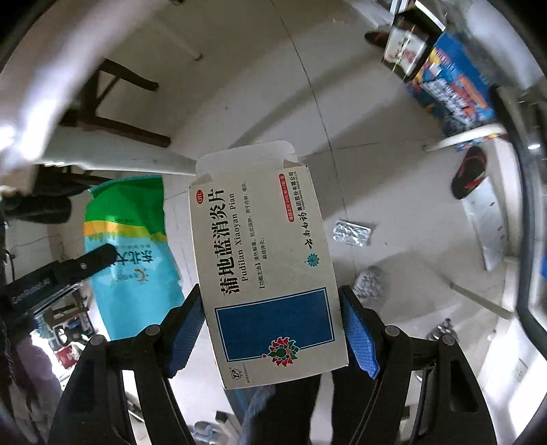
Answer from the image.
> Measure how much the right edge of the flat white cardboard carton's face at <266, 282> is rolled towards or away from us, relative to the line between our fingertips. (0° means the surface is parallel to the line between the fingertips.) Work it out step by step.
Normal (right, down, forward): x=0.01, y=-0.22, z=-0.98
Line between the fingertips: x=1.00, y=0.00, z=0.00
Result: 0°
